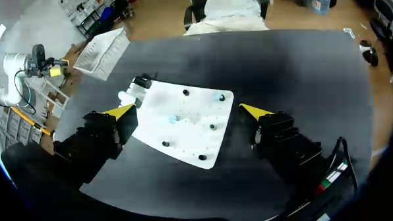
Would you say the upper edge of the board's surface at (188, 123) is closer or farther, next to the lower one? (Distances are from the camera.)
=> Farther
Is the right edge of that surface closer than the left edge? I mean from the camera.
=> Yes
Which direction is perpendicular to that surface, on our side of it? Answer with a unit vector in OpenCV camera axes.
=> [-0.34, -0.34, -0.88]
